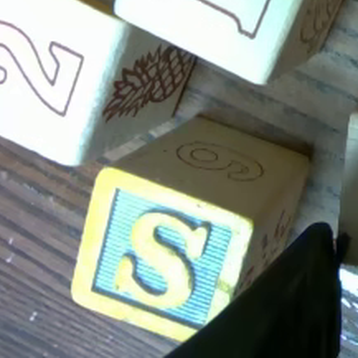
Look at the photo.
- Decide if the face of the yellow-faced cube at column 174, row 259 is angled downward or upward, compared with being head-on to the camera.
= Downward.
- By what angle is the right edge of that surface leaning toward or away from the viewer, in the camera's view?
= Toward the viewer by 34 deg.
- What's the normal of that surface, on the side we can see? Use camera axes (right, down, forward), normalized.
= x=-0.51, y=0.31, z=-0.80
